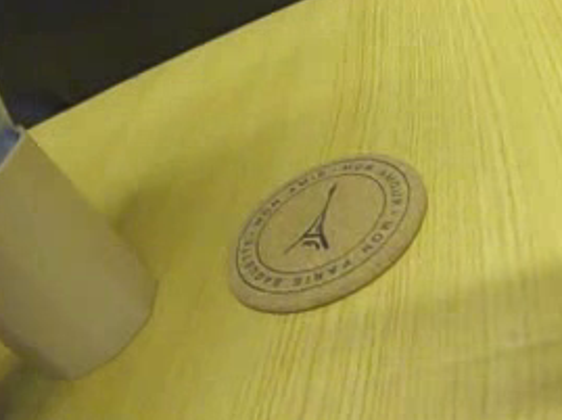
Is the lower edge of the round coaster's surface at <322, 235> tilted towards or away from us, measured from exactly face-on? towards us
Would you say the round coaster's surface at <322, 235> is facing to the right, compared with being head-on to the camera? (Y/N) N
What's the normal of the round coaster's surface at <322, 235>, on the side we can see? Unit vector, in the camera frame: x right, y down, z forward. [-0.52, -0.68, -0.52]
